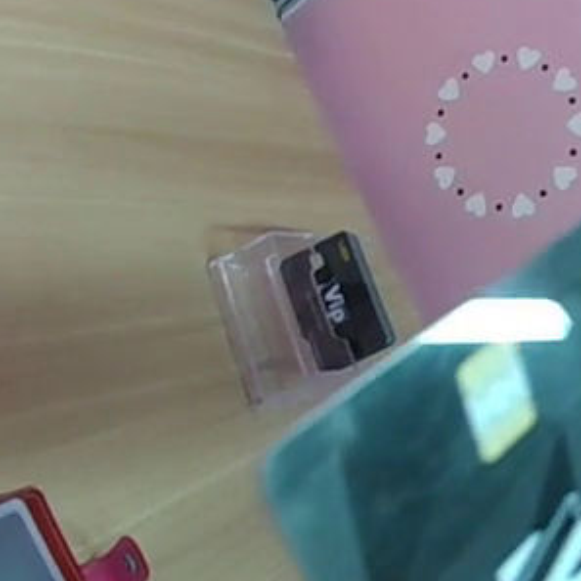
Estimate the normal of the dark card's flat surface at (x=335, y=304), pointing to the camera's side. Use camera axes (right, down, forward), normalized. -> x=-0.24, y=-0.28, z=-0.93
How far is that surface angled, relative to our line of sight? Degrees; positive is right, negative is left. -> -11
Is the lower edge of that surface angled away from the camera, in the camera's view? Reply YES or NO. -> NO
